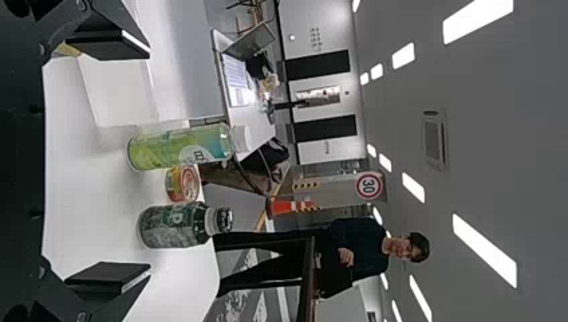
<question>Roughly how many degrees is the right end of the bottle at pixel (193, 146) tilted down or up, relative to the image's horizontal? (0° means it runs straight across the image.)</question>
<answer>Up by 9°.</answer>
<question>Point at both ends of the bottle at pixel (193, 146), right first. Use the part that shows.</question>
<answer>(250, 137) and (128, 155)</answer>
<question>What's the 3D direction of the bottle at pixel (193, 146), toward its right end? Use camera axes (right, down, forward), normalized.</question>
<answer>(0.99, -0.14, -0.06)</answer>
